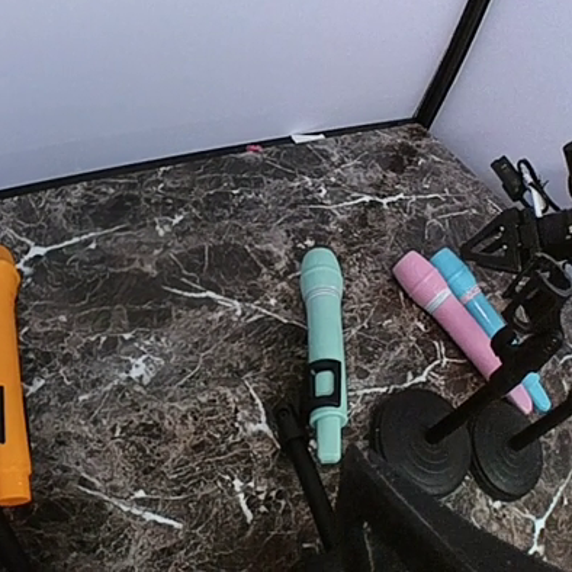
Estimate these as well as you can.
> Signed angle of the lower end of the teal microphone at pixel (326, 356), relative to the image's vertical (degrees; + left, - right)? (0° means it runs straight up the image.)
-2
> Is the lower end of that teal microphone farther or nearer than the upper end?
Nearer
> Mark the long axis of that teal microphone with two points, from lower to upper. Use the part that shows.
(326, 464) and (320, 248)
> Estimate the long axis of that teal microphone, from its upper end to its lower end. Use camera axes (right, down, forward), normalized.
(0.00, 0.72, -0.70)
